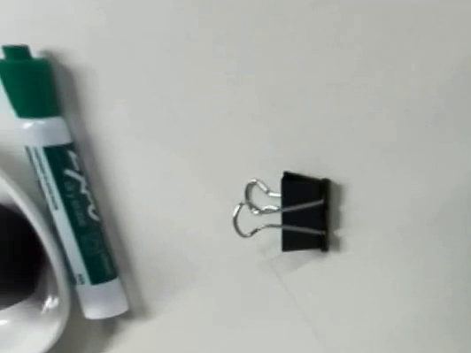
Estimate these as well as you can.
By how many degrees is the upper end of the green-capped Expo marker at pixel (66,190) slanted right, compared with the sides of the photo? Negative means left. -19
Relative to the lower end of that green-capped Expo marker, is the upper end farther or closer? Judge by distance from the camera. closer
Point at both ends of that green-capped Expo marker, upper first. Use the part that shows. (15,45) and (111,318)
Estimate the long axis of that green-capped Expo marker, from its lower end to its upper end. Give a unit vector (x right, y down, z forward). [-0.17, -0.97, -0.16]
